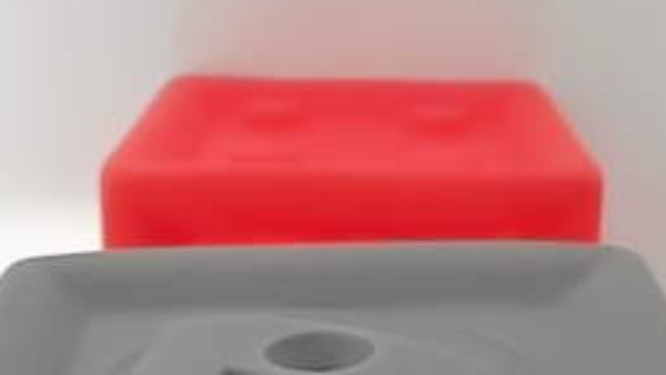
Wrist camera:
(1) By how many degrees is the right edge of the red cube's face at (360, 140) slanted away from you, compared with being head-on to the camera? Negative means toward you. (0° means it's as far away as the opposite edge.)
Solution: 4
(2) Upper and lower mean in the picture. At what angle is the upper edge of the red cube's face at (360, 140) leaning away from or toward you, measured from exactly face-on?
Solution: 76° away from me
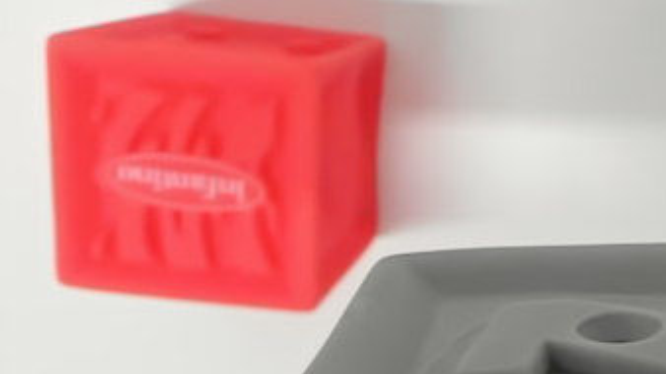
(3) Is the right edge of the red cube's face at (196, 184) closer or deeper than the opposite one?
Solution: closer
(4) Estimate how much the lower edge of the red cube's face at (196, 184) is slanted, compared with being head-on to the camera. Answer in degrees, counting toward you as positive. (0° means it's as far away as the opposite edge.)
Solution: -13
